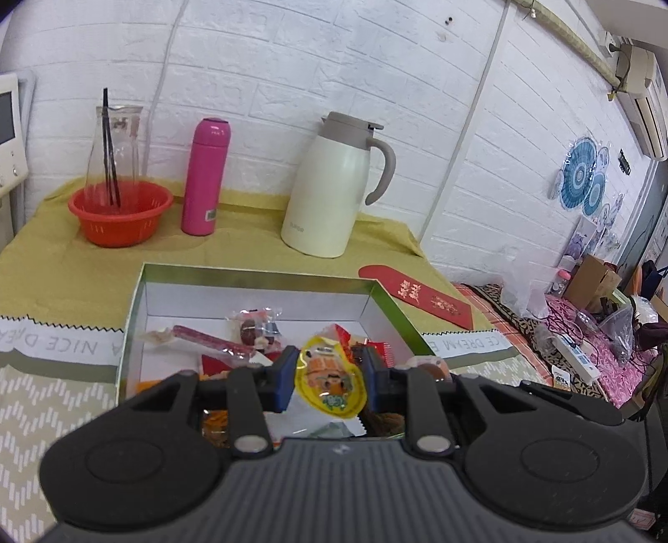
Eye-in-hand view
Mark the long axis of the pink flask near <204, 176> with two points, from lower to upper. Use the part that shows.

<196, 235> and <216, 118>

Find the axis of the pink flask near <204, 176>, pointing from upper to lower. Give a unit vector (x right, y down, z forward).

[-0.27, 0.87, 0.42]

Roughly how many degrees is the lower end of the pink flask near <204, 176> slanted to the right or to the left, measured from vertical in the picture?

9 deg to the left

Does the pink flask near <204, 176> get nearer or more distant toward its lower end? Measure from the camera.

more distant

